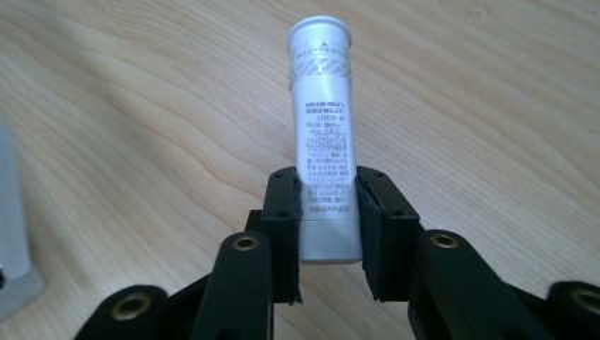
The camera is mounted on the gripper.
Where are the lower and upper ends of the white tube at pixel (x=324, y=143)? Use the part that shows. (x=332, y=262) and (x=315, y=17)
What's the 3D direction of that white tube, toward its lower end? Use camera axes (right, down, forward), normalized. (0.05, 0.99, -0.14)
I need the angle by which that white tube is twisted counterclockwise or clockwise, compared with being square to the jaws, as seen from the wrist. Counterclockwise by 4°.
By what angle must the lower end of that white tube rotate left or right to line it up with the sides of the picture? Turn it left by 4°.
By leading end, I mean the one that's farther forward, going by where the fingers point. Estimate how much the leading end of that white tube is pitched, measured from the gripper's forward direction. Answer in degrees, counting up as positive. 64
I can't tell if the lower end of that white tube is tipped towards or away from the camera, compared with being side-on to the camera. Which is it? Towards.
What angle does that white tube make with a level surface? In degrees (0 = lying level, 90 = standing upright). 17°.
